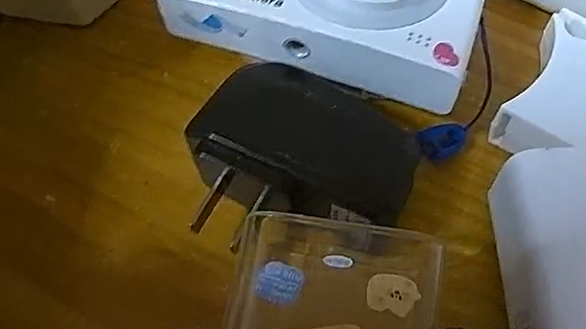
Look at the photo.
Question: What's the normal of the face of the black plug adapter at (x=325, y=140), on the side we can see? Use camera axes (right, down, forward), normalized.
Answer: (-0.03, -0.51, -0.86)

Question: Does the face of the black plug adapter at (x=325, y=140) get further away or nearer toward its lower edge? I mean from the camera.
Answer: Nearer.

